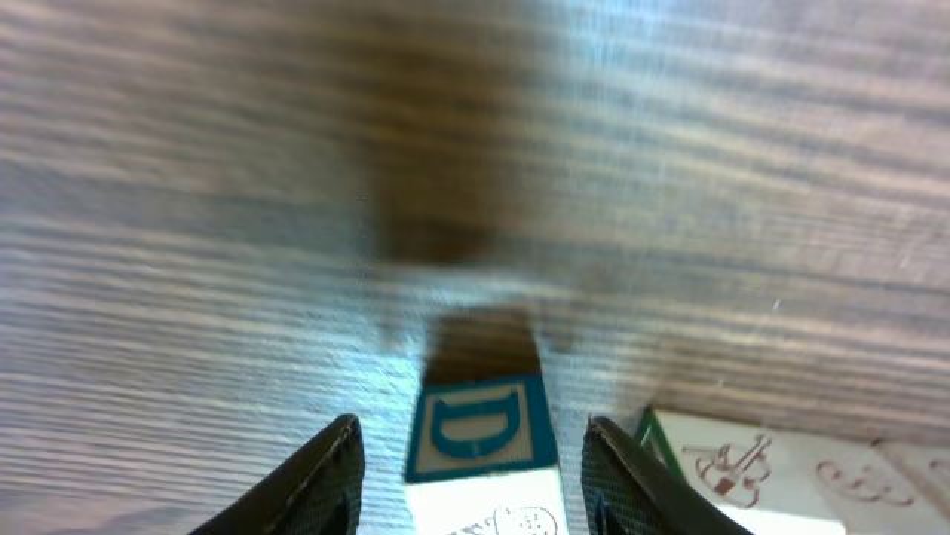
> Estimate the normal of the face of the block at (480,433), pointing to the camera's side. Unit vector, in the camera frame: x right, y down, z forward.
(-0.18, -0.89, -0.42)
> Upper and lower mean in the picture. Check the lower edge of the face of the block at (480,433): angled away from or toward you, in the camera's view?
toward
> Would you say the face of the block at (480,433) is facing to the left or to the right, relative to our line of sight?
left
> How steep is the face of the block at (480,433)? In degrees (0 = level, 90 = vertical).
88°
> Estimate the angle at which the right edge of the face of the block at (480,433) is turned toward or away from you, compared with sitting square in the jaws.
toward by 11°
